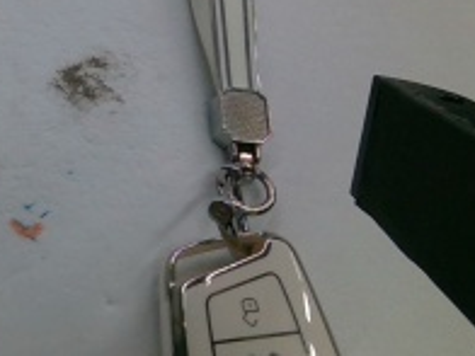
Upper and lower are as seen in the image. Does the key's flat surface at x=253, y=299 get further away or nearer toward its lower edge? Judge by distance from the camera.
nearer
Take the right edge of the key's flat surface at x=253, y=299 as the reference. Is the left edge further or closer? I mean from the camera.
closer
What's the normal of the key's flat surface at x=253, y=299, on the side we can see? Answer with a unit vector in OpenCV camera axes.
x=0.28, y=-0.46, z=-0.84
